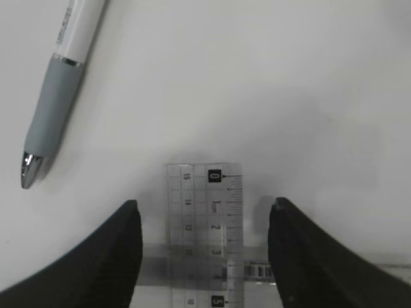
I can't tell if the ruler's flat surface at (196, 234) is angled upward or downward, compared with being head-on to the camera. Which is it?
downward
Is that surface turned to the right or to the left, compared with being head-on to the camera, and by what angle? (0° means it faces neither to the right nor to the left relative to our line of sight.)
to the left by 11°
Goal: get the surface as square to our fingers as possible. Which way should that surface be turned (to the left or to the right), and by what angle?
turn it to the right by 11°
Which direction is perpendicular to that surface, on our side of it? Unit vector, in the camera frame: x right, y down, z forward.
(-0.15, 0.13, -0.98)
